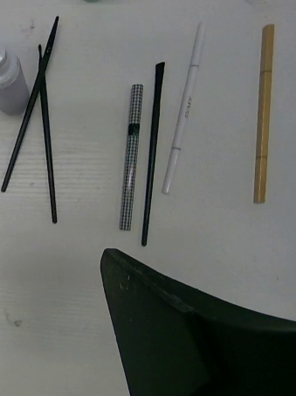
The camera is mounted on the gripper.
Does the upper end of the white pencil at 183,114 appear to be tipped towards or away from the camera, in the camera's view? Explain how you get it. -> Ends: upper 203,22; lower 165,193
Axis, lower to upper (right, down, forward): (0.20, -0.98, 0.10)
Result: away
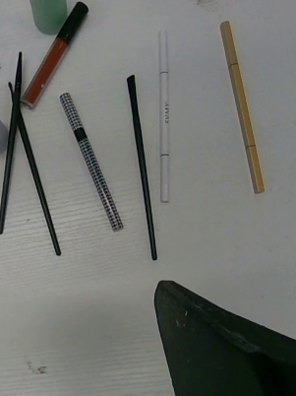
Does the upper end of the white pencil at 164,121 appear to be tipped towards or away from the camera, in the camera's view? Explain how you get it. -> Ends: upper 163,30; lower 165,202
Axis, lower to upper (right, down, forward): (-0.01, -0.98, 0.18)
Result: away
